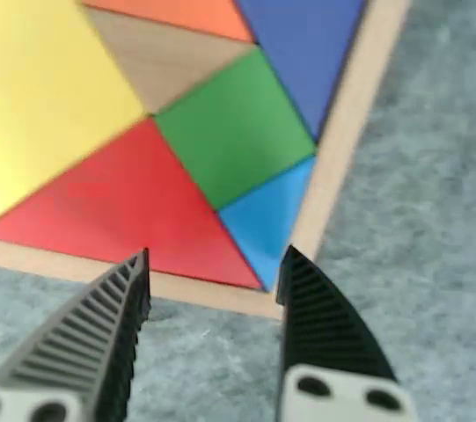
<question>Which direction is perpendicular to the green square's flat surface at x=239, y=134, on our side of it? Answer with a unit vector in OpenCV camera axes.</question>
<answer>[0.06, 0.33, -0.94]</answer>
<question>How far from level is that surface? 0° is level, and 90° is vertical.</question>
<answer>1°</answer>
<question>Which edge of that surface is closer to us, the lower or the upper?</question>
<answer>upper</answer>
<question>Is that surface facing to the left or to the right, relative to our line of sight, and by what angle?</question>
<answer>4° right</answer>
